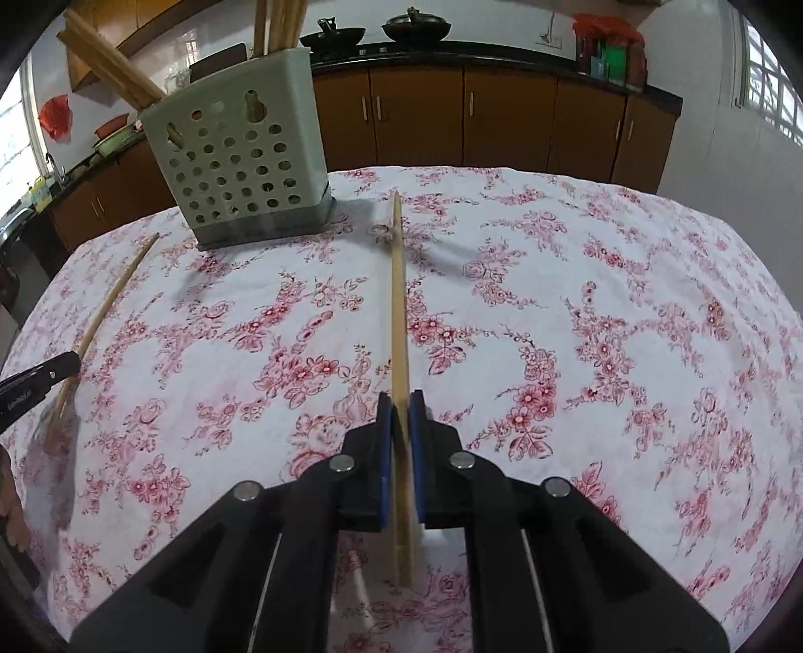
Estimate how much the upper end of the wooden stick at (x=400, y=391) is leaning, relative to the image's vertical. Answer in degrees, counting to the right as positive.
-1
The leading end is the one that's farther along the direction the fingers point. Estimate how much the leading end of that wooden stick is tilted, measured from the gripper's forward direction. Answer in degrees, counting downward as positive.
-35
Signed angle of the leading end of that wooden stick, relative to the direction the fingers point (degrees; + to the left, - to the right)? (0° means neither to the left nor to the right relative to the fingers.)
1
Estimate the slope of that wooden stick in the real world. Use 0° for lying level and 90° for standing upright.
0°
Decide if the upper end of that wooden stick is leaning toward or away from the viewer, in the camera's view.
away
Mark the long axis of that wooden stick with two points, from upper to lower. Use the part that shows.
(x=396, y=192) and (x=404, y=587)
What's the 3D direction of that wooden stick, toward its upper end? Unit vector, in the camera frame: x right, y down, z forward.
(-0.02, -0.76, 0.65)
